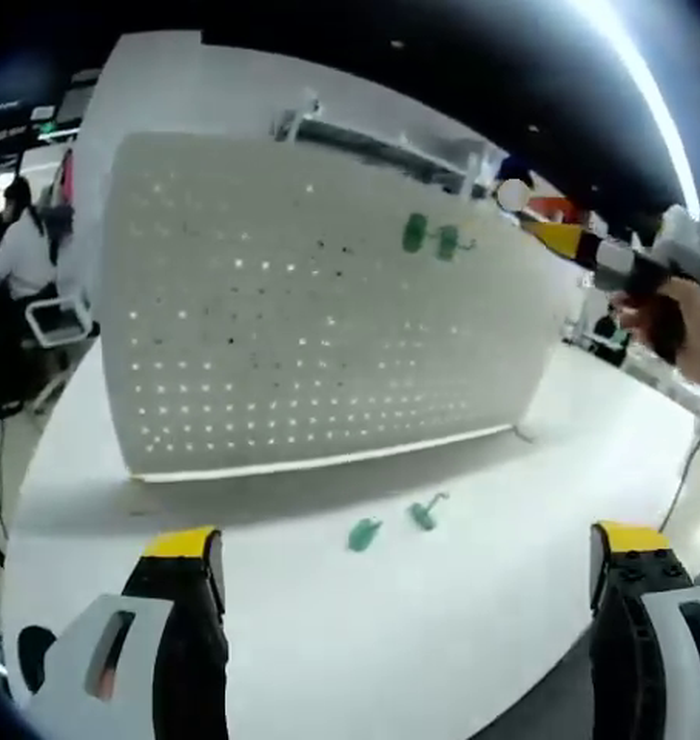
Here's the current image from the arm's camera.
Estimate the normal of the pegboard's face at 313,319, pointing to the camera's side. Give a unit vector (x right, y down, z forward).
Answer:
[0.40, 0.45, -0.80]
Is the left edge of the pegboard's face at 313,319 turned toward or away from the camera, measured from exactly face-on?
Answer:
toward
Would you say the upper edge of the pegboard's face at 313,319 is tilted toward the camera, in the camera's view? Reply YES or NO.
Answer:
YES
